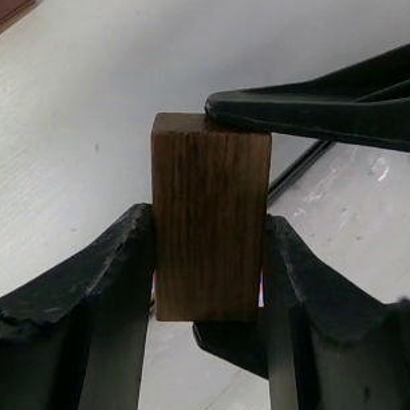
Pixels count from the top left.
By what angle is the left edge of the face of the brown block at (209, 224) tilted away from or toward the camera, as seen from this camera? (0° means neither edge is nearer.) away by 1°
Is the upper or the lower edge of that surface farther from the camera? lower
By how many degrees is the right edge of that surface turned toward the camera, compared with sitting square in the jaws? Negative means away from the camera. -2
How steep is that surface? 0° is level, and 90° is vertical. 24°
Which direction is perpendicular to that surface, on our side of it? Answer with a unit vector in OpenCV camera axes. [-0.02, 0.43, -0.90]
